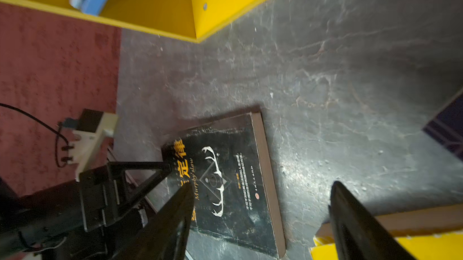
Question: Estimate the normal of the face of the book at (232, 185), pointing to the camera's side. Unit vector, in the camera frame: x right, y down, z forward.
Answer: [-0.72, 0.17, -0.67]

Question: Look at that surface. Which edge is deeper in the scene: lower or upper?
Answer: the lower edge

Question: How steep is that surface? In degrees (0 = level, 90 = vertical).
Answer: 1°

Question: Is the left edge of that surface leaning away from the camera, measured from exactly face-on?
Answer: yes

